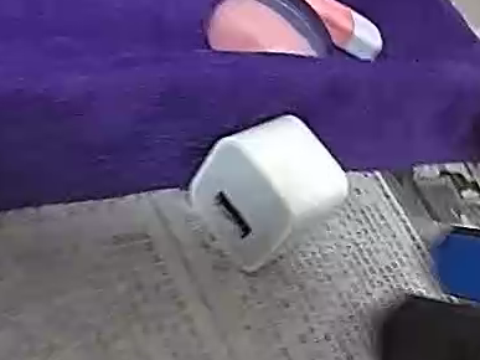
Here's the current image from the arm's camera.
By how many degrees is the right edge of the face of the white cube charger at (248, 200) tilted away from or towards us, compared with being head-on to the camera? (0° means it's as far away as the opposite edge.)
37° towards us
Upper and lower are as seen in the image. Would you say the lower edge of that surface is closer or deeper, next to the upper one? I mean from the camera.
deeper
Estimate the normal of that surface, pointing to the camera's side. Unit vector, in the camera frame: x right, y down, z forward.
x=-0.58, y=0.28, z=-0.77
